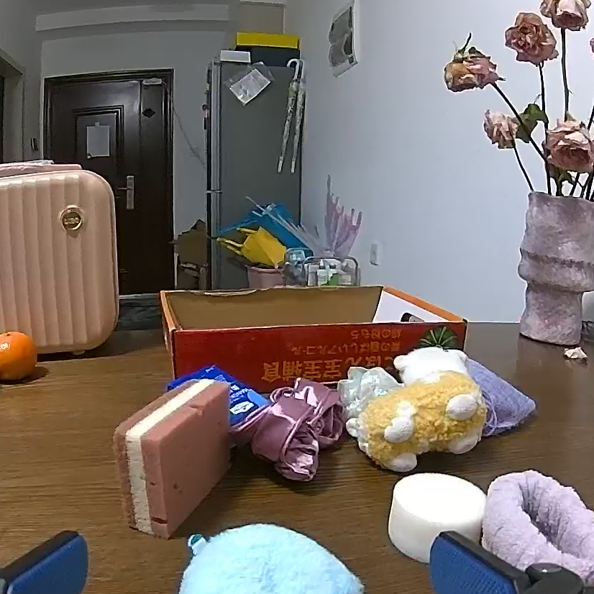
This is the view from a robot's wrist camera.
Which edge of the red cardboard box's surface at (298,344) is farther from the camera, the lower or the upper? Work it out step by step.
Normal (right, down, forward): (0.28, 0.22, -0.93)
Result: the lower edge
